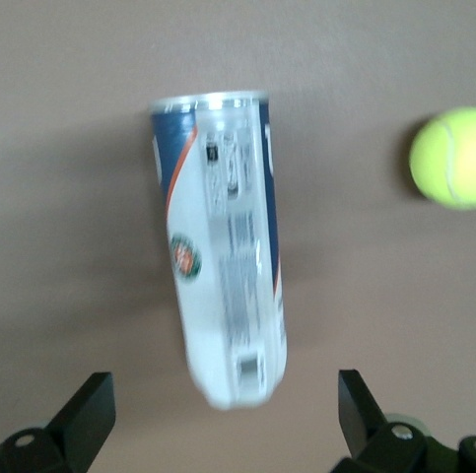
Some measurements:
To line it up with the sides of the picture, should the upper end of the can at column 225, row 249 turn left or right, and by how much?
turn it right by 4°
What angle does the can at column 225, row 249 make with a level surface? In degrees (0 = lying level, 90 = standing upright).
1°
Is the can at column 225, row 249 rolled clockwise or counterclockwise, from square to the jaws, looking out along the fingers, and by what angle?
counterclockwise by 2°
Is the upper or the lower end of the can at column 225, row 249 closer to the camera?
upper
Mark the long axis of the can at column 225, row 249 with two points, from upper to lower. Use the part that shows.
column 215, row 92 and column 236, row 408
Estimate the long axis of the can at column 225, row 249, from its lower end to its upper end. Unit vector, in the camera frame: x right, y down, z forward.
[-0.05, -0.95, -0.30]
